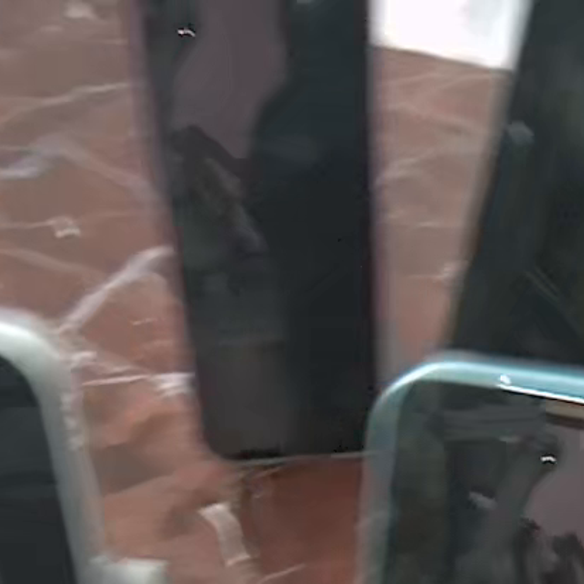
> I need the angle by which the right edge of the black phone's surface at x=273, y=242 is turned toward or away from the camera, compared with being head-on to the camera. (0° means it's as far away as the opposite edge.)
Away by 2°.
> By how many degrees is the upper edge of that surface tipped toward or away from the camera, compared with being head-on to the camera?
Toward by 19°.
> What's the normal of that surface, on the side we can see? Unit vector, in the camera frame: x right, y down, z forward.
[0.04, 0.35, -0.93]
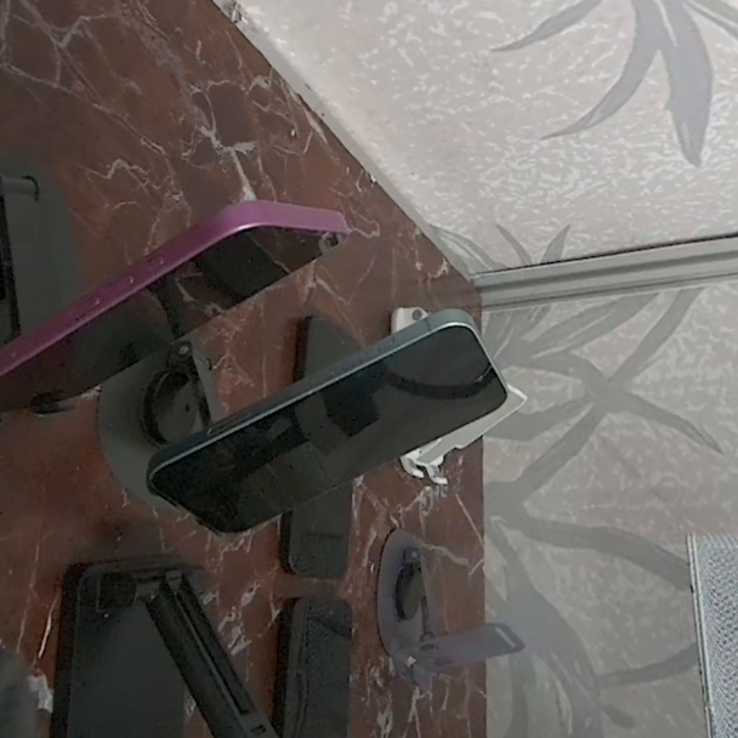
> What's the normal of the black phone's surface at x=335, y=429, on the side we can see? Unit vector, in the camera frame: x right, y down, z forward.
[0.22, 0.78, -0.58]
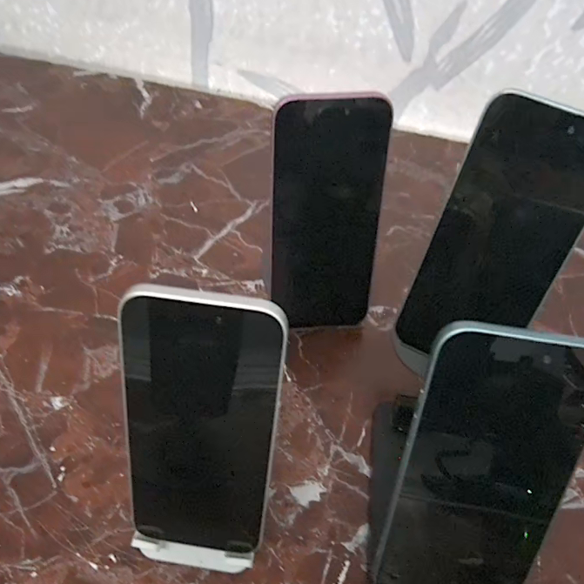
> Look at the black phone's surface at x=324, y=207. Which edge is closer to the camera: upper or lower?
Upper.
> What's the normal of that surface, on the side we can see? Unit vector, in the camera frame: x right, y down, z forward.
[0.13, 0.49, -0.86]
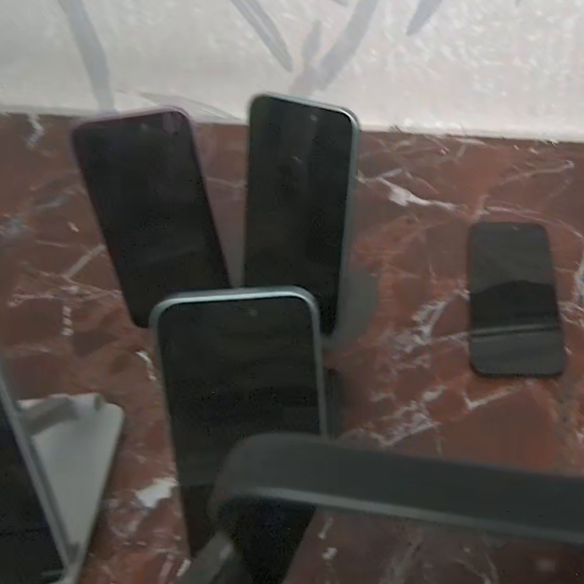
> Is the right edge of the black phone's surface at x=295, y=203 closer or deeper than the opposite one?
Closer.
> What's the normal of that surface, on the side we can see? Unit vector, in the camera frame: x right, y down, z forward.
[-0.43, 0.40, -0.81]
